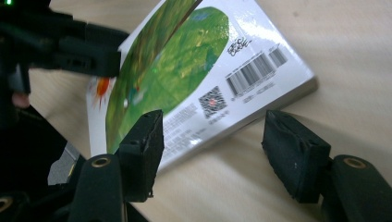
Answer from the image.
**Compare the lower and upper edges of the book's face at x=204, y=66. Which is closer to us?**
lower

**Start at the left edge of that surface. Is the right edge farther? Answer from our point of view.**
nope

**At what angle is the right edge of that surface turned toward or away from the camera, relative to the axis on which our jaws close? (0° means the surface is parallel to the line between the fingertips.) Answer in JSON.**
{"direction": "toward", "degrees": 34}

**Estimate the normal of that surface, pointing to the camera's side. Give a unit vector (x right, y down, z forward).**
[-0.56, -0.16, -0.81]

